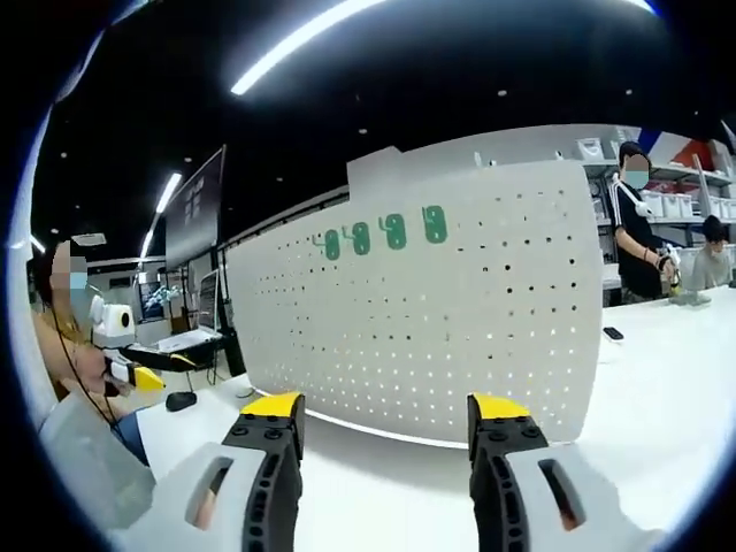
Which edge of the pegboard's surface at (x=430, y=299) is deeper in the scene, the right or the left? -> Left.
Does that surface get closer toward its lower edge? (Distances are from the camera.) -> No.
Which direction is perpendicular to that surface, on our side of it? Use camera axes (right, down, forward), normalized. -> (-0.52, 0.08, -0.85)
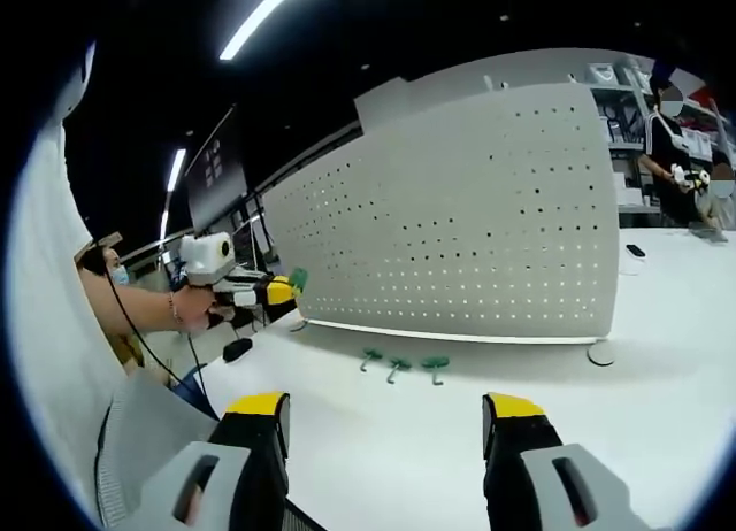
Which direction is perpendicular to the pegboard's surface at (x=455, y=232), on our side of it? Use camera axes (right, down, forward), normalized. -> (-0.58, 0.34, -0.74)
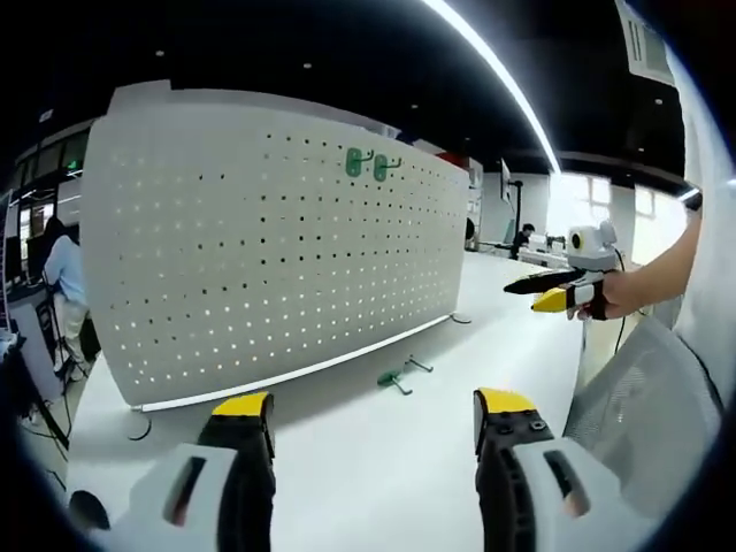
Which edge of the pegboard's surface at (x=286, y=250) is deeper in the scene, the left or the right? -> Right.
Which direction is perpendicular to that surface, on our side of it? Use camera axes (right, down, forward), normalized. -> (0.63, 0.22, -0.74)
